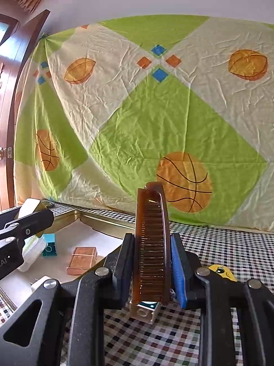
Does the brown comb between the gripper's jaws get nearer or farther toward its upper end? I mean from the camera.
Farther.

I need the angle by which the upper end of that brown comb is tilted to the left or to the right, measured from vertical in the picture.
1 degree to the left.

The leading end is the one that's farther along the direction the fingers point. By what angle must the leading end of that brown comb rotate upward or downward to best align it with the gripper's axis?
Turn it 39 degrees downward.

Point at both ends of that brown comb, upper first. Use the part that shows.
(151, 182) and (153, 304)

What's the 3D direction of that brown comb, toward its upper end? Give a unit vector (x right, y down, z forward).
(0.03, -0.77, 0.64)

